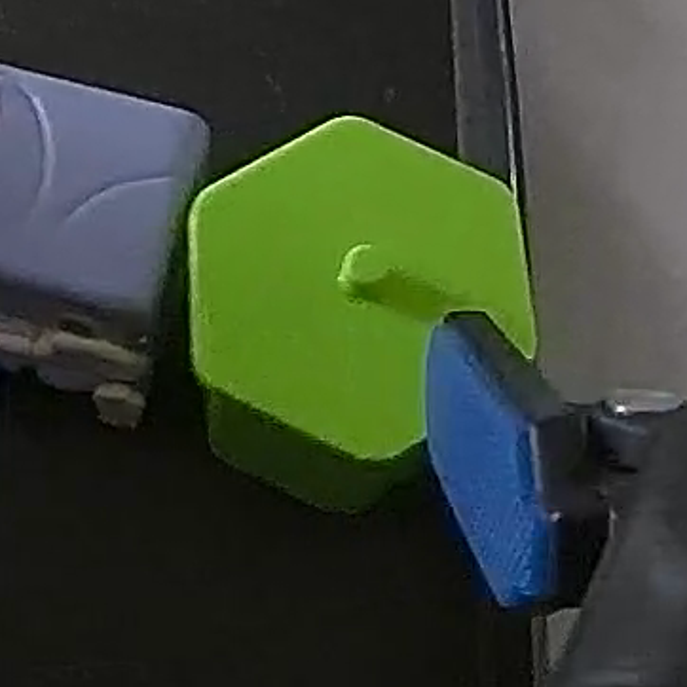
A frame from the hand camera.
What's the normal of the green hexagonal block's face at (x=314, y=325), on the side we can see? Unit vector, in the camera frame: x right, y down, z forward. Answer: [0.06, -0.34, -0.94]
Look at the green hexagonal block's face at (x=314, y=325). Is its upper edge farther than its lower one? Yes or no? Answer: Yes
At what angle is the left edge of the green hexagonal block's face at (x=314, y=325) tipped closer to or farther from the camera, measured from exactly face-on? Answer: 3 degrees closer
